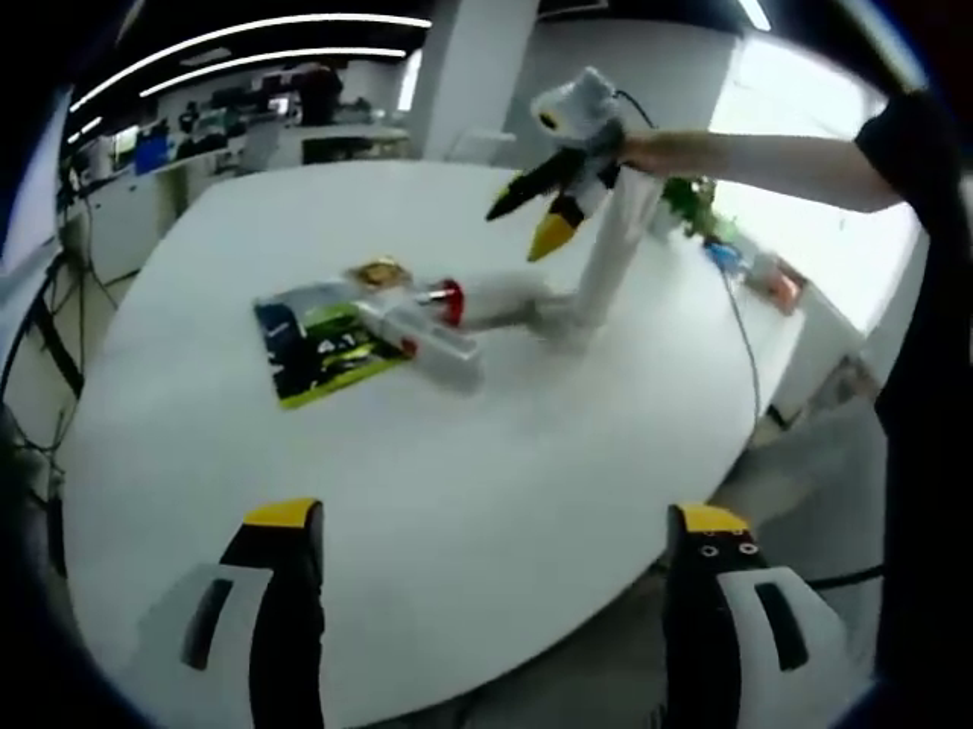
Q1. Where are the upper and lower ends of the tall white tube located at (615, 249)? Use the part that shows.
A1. (647, 172) and (579, 325)

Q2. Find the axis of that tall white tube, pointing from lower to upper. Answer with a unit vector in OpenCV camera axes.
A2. [0.23, -0.73, -0.64]

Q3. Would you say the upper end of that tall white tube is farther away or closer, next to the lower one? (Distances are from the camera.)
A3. Closer

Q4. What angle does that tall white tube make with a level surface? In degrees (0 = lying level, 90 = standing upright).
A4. 87 degrees

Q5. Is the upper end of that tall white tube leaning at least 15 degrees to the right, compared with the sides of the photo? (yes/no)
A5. Yes

